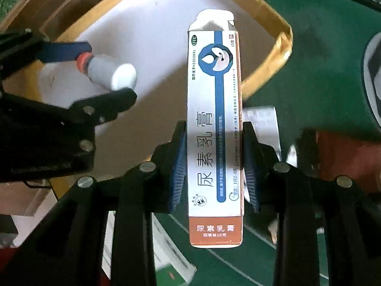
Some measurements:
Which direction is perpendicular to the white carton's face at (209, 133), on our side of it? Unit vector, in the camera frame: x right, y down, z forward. [-0.13, 0.03, -0.99]
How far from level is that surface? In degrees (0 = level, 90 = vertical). 12 degrees
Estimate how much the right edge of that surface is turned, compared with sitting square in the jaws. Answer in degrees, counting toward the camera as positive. 1
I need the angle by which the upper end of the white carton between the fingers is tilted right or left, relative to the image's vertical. 1 degree left
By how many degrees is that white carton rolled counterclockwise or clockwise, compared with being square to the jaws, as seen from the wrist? 2 degrees counterclockwise
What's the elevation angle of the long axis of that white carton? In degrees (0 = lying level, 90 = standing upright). 10 degrees
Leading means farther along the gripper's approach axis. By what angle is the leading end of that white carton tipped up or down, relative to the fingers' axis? 58 degrees up
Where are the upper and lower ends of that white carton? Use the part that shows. (212, 9) and (218, 247)
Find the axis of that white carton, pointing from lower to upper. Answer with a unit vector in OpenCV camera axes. [-0.01, -1.00, -0.03]
